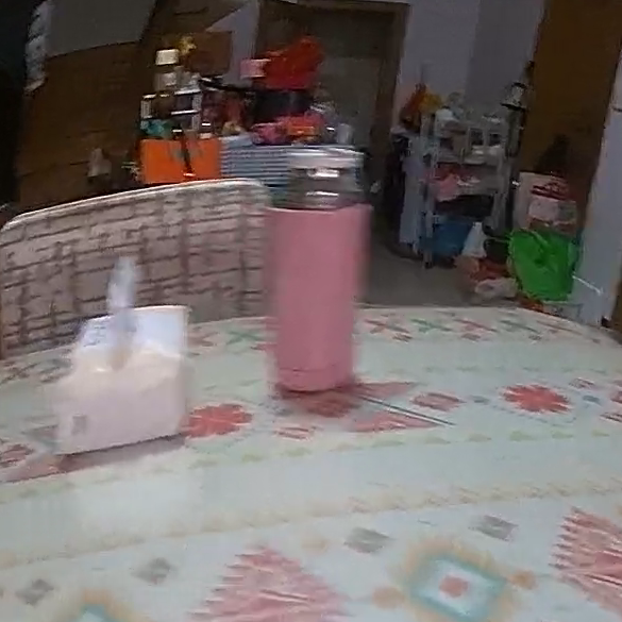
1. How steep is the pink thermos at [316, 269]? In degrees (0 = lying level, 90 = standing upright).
87 degrees
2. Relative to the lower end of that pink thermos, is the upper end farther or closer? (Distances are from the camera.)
closer
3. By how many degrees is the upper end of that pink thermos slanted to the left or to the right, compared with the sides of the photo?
3 degrees right
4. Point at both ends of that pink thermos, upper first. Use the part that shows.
[324, 146] and [313, 394]
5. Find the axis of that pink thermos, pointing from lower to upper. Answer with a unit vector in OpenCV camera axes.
(-0.01, -0.97, -0.25)
